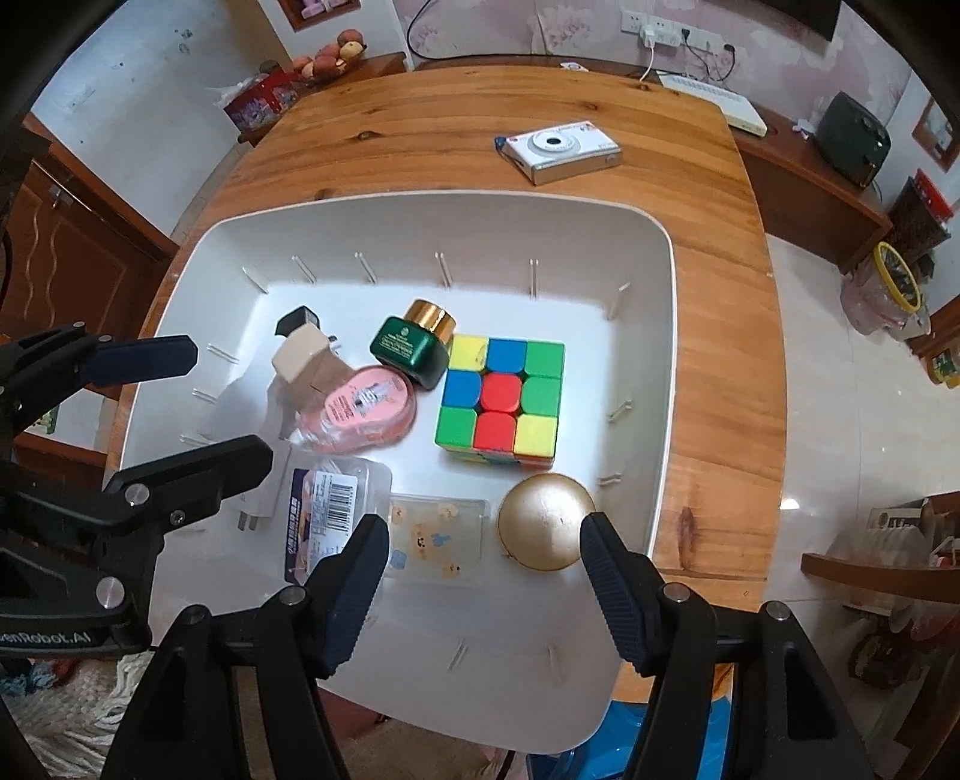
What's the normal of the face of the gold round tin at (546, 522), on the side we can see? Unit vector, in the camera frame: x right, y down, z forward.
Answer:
[-0.18, -0.32, -0.93]
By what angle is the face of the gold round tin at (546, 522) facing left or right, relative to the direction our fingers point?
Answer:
Left by 11 degrees.
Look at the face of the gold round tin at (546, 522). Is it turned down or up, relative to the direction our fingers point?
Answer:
Up.
